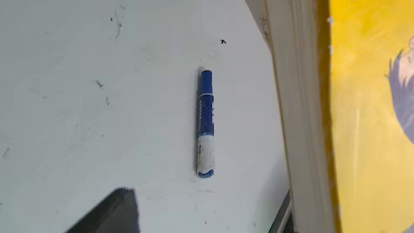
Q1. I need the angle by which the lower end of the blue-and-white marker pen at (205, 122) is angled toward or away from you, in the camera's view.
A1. 22° toward me

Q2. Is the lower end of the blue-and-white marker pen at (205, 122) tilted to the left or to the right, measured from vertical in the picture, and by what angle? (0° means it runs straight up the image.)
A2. 1° to the left

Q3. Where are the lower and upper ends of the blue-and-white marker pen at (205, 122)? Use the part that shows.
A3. (204, 178) and (206, 70)

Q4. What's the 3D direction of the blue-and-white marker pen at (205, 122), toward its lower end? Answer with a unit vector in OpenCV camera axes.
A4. x=0.03, y=0.92, z=-0.38

